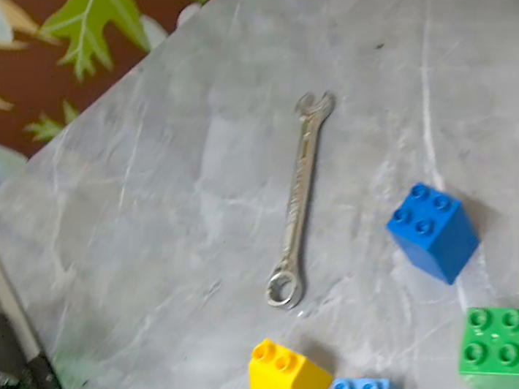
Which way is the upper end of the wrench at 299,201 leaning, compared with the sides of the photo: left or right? Right.
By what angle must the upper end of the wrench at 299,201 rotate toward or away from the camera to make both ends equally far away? Turn it 40° toward the camera.
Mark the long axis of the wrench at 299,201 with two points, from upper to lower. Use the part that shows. 317,88 and 282,308
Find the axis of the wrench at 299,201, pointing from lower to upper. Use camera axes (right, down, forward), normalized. (0.19, -0.76, 0.61)
